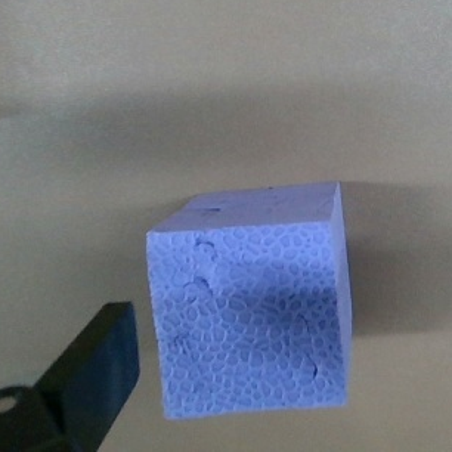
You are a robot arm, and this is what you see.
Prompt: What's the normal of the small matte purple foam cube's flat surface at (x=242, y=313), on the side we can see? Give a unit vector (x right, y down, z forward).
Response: [-0.24, 0.26, -0.94]

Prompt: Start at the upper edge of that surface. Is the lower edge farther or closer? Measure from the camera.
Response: Farther.

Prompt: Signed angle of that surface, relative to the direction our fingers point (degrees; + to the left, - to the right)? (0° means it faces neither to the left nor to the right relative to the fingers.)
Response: 3

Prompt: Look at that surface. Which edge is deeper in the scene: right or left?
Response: Left.

